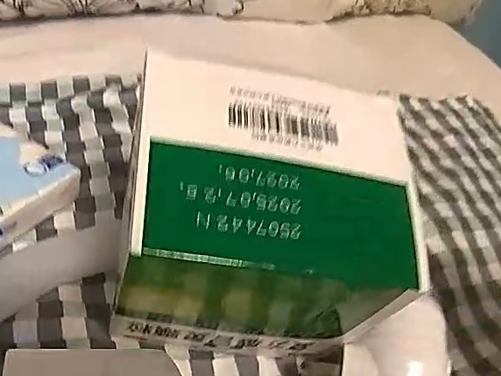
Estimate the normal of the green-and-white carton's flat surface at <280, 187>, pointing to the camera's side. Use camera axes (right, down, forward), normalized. x=0.29, y=-0.51, z=-0.81
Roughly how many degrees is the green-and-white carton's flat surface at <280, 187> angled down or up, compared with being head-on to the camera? 33° up
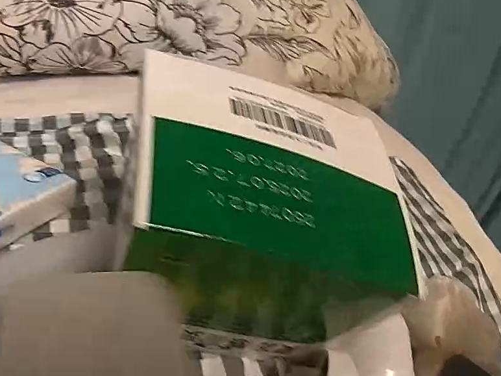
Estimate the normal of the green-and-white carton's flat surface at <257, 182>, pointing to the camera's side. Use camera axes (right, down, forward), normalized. x=0.40, y=-0.59, z=-0.70
